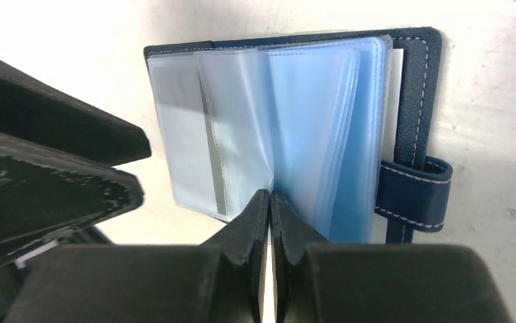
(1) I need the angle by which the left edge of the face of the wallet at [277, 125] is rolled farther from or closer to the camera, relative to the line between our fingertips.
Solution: 40° farther
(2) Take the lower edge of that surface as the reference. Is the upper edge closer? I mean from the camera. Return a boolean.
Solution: true
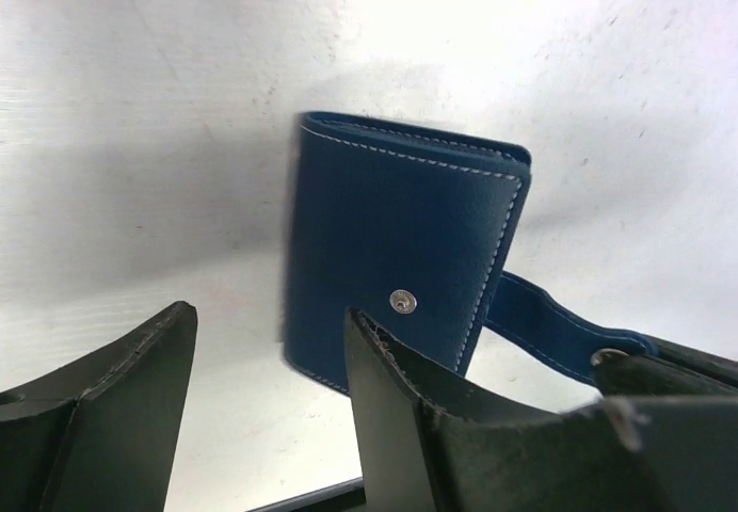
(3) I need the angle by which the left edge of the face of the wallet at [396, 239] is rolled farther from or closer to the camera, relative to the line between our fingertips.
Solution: 31° farther
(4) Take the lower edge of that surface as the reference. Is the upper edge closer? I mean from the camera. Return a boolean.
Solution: true
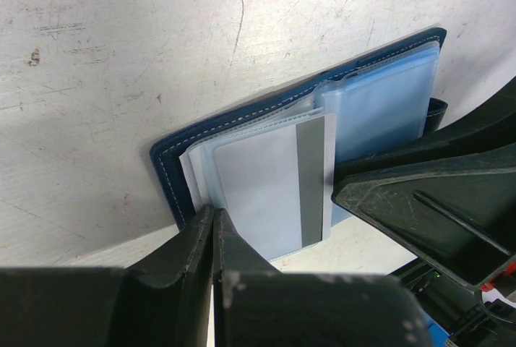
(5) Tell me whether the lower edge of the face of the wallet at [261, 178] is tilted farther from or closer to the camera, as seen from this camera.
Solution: farther
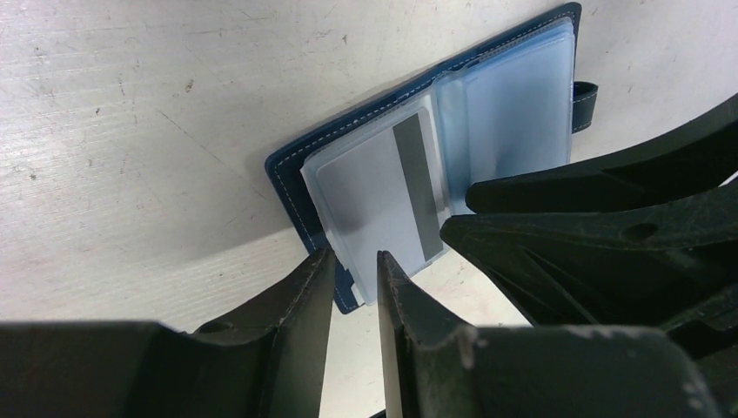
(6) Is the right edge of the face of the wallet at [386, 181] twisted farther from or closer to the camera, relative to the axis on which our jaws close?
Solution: farther
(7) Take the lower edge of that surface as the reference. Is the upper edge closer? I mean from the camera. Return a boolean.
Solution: true
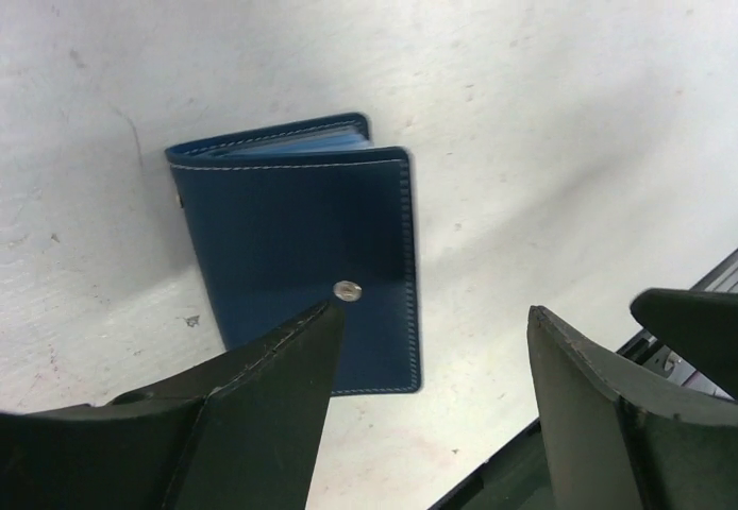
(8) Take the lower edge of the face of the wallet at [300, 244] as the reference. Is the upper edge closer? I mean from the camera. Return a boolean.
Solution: true
